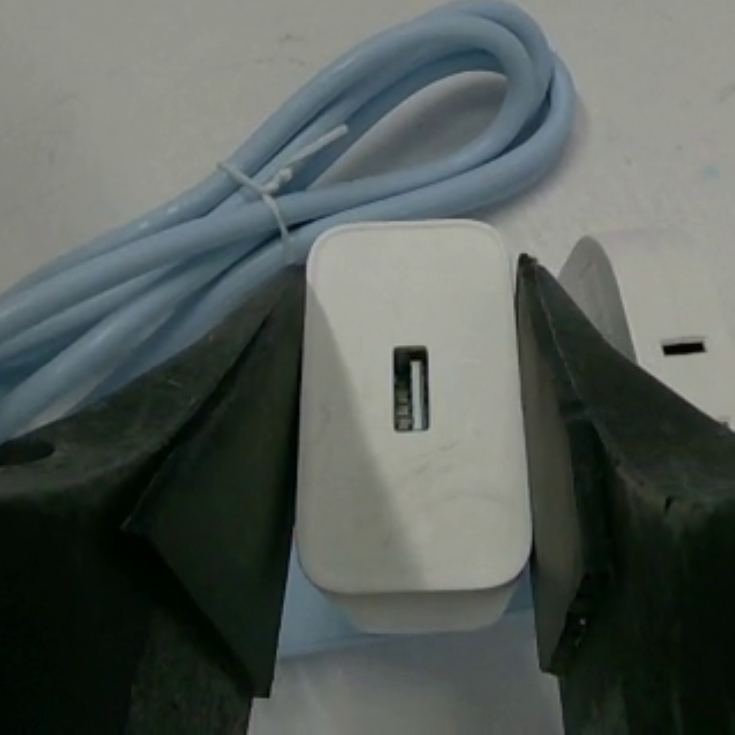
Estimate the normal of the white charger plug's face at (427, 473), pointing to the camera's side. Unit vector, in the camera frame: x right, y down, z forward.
[0.01, -0.29, -0.96]
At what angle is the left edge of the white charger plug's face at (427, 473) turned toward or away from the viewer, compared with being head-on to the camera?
4 degrees toward
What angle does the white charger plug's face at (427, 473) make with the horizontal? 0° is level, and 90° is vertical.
4 degrees
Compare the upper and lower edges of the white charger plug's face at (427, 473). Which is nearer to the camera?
Lower
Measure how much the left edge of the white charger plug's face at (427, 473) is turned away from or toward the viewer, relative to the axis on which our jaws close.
5 degrees toward
